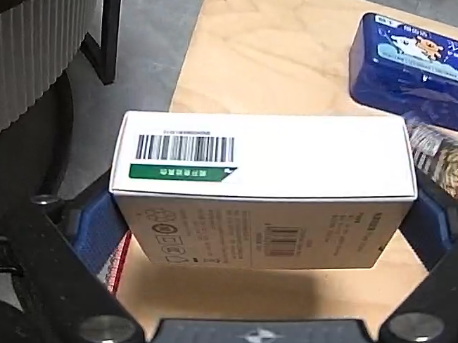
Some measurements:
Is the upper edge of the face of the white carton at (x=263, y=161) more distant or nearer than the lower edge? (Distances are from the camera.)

More distant.

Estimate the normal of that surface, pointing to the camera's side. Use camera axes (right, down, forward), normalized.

(-0.04, -0.47, -0.88)

